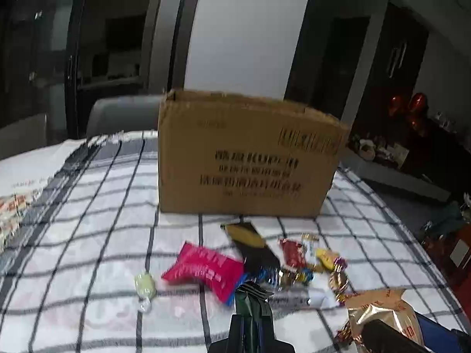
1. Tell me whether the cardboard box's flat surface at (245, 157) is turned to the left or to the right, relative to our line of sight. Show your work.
Normal (right, down, forward): (0.12, 0.47, -0.87)
Result: right
